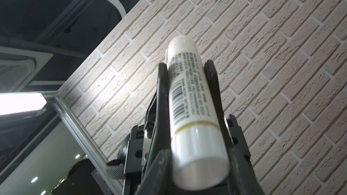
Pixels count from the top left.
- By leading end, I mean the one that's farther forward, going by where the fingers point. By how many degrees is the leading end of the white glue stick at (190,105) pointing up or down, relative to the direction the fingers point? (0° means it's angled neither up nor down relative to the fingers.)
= up by 7 degrees
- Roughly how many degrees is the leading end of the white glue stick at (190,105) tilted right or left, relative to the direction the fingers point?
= left by 10 degrees
